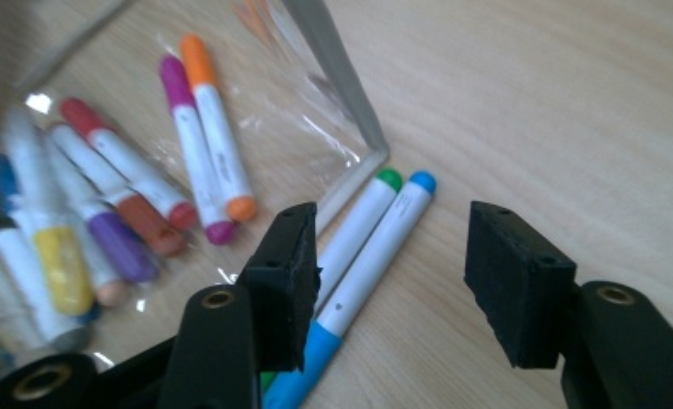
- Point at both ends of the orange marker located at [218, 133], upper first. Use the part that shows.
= [189, 34] and [244, 220]
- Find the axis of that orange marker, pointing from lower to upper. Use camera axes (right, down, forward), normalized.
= [-0.34, -0.87, 0.36]
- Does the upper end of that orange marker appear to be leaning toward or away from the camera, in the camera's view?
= Away
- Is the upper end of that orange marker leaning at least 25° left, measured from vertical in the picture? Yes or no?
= No
